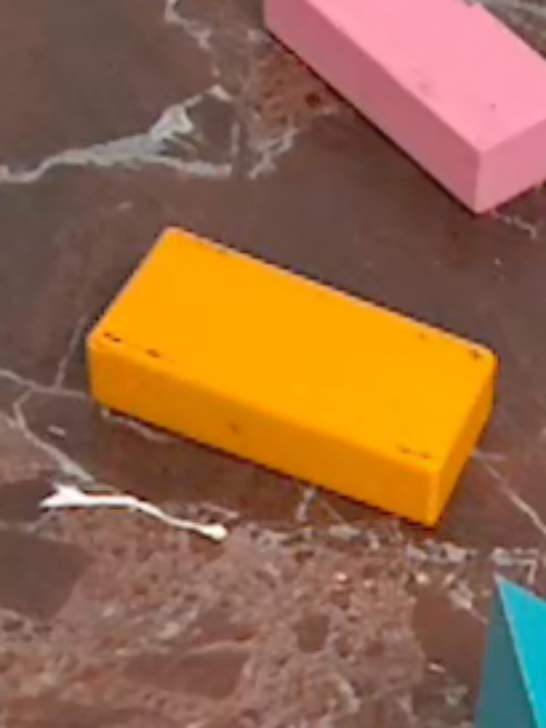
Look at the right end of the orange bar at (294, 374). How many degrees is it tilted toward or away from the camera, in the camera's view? 16° toward the camera
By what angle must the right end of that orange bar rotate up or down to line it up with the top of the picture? turn it 21° up
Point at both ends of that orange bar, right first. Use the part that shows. (476, 445) and (100, 298)
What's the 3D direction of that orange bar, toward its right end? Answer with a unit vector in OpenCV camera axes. (0.90, 0.32, -0.28)
